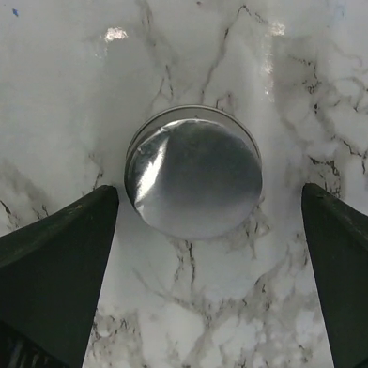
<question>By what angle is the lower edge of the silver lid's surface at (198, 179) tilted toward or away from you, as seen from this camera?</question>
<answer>Away by 27 degrees.</answer>
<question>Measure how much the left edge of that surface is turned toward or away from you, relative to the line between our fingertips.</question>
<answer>Toward by 3 degrees.</answer>
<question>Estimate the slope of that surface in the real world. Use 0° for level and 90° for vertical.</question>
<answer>2 degrees.</answer>
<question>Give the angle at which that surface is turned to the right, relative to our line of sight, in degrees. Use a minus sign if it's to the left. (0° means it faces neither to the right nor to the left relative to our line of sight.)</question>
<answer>-1</answer>
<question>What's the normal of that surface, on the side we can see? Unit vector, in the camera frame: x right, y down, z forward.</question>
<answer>(-0.05, 0.46, -0.89)</answer>
